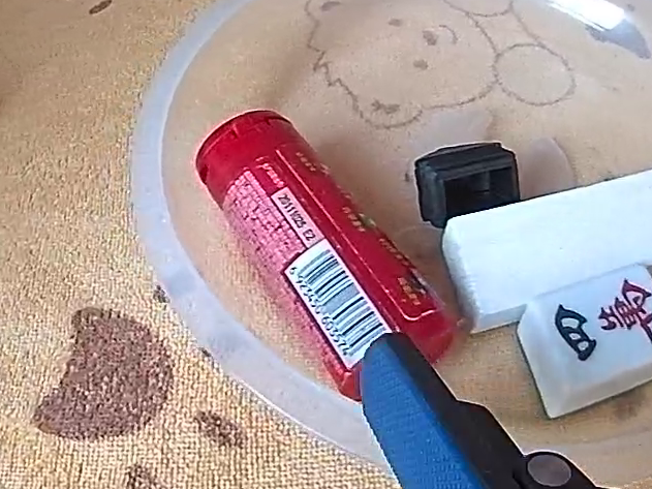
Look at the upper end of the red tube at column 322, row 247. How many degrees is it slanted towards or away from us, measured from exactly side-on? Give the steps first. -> Ends: upper column 221, row 123; lower column 420, row 372
Axis, lower to upper (right, down, forward): (-0.55, -0.67, 0.49)
Result: 32° away from us
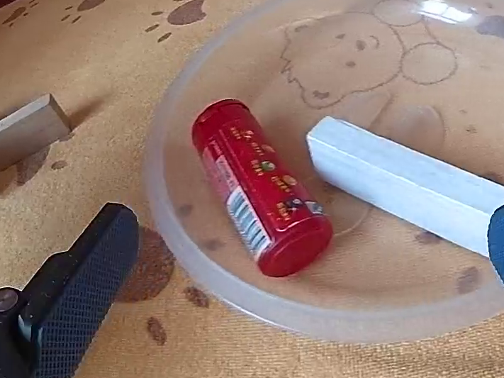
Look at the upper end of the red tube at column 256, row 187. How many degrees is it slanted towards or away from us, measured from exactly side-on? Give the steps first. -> Ends: upper column 205, row 107; lower column 310, row 265
Axis, lower to upper (right, down, forward): (-0.43, -0.67, 0.60)
Result: 39° away from us
